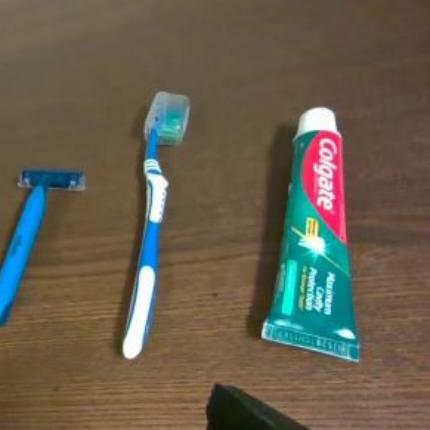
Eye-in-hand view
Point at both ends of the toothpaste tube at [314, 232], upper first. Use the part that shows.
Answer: [319, 108] and [309, 354]
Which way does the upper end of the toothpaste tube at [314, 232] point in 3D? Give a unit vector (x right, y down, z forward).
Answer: [0.10, -0.79, 0.60]
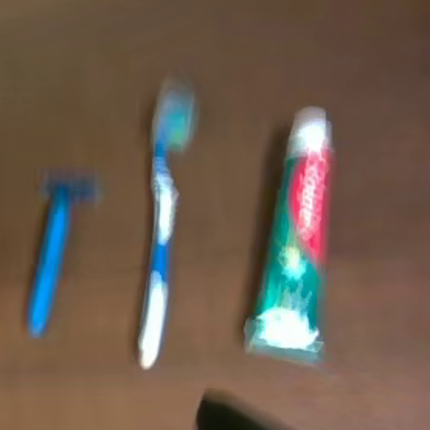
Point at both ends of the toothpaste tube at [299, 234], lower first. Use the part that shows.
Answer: [282, 357] and [316, 107]
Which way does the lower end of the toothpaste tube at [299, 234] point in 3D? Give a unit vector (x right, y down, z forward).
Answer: [-0.13, 0.93, -0.36]
